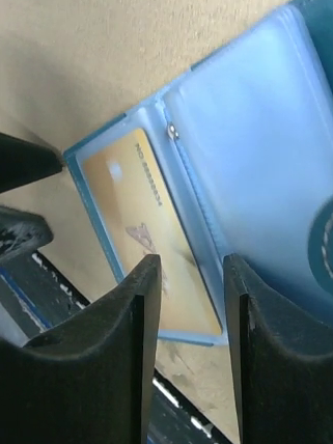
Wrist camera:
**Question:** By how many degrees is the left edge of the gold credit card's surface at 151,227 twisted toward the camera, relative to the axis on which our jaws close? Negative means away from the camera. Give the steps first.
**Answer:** Normal (right, down, forward): x=-0.74, y=0.35, z=-0.57
Line between the fingertips: x=1.00, y=0.00, z=-0.08
Result: -44

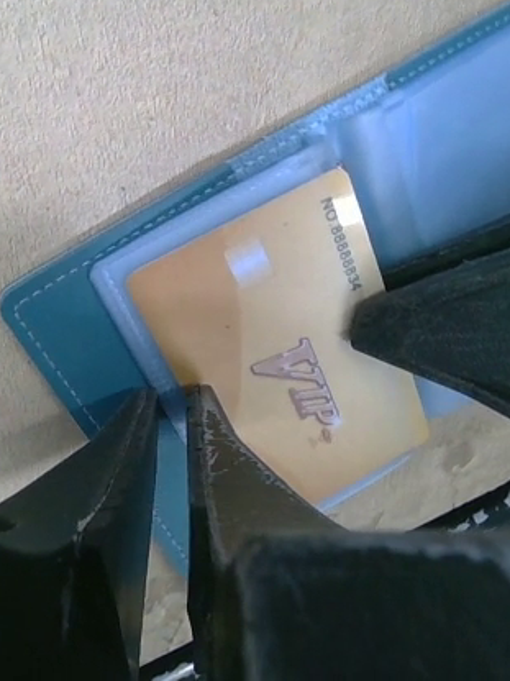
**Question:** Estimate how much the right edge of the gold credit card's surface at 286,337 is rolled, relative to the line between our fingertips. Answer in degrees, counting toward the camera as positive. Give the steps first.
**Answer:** Normal (right, down, forward): x=0.36, y=0.36, z=-0.86
Line between the fingertips: x=1.00, y=0.00, z=0.09
Result: -16

